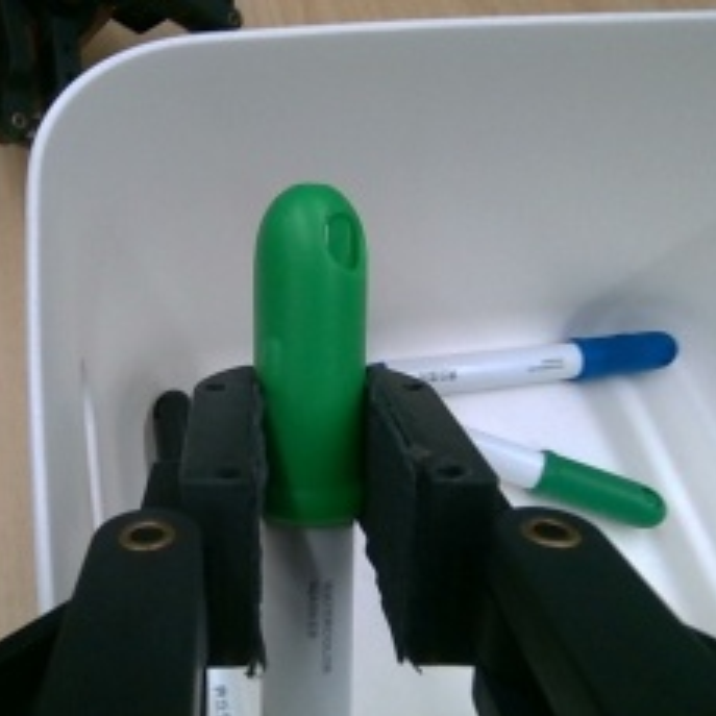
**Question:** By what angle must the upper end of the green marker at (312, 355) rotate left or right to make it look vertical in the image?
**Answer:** turn it 1° right

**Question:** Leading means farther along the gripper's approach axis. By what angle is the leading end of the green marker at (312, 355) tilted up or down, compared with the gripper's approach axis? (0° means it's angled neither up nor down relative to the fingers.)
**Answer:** 74° up

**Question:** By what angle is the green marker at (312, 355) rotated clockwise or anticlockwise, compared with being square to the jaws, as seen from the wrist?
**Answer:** 1° anticlockwise

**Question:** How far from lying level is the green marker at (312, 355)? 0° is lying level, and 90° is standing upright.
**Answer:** 27°

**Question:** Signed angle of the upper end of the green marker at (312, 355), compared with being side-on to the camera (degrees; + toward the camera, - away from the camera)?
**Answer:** 0

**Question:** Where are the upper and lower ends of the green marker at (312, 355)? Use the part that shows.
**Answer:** (309, 185) and (314, 523)

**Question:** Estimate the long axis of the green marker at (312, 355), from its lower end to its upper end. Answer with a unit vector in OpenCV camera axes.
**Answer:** [-0.02, -1.00, -0.01]

